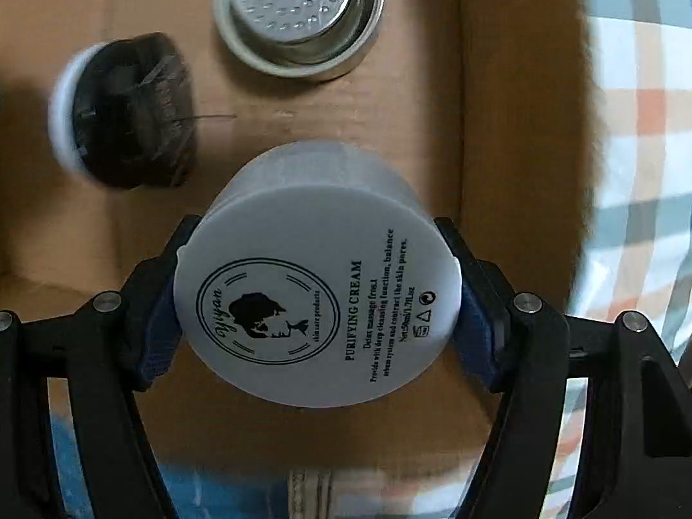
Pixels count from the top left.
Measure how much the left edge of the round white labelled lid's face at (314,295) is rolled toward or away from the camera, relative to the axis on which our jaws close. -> Away from the camera by 3 deg
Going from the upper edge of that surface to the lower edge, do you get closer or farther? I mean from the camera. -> Farther
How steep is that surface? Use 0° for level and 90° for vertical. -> 6 deg
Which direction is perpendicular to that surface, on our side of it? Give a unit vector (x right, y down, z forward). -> (0.03, 0.47, -0.88)
